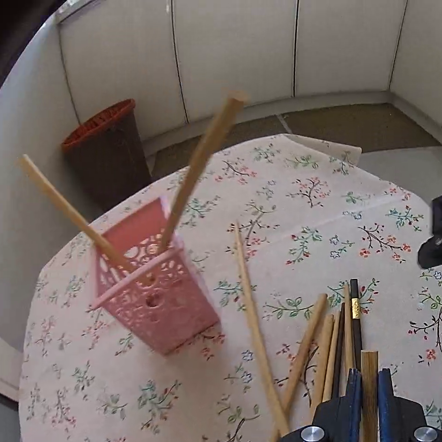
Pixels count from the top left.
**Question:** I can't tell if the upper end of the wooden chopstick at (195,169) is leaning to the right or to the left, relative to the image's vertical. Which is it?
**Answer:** to the right

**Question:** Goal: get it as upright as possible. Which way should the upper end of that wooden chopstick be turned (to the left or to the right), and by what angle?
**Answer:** turn it 32° to the left

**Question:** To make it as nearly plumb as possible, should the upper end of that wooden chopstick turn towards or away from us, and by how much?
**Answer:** turn it 28° away from us

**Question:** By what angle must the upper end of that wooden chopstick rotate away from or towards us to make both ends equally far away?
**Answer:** turn it 49° away from us

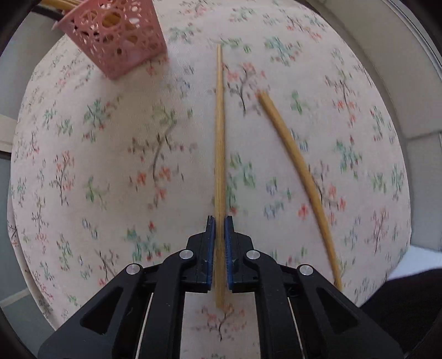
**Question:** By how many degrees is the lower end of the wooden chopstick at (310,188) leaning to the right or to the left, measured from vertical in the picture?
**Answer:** 22° to the right

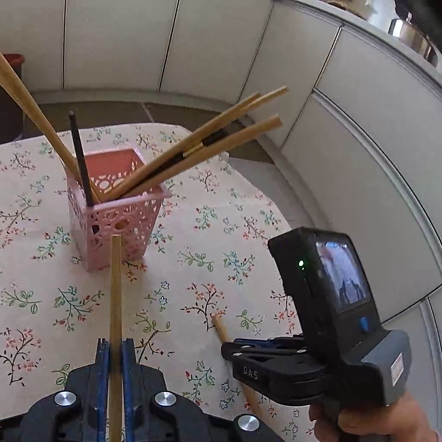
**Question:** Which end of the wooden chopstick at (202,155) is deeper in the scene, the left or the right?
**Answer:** the left end

